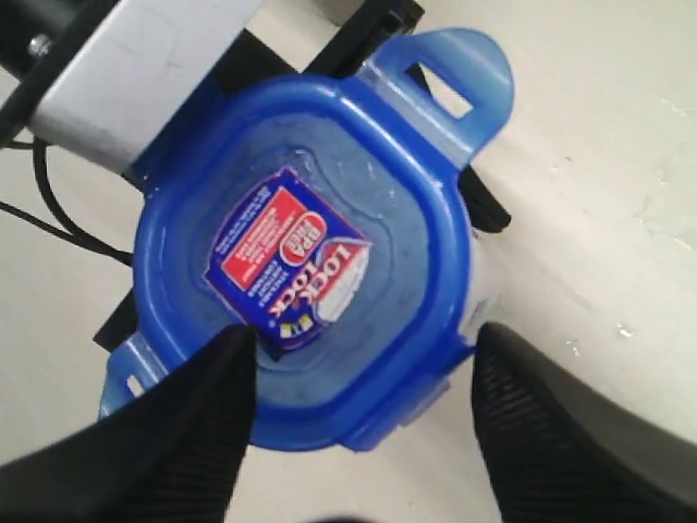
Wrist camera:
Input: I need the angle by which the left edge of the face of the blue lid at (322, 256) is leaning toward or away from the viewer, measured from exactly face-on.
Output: 23 degrees away
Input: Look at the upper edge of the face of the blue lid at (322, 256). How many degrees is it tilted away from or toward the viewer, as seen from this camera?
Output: 4 degrees away
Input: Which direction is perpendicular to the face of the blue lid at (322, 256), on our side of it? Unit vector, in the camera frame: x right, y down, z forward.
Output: [-0.35, -0.06, -0.94]
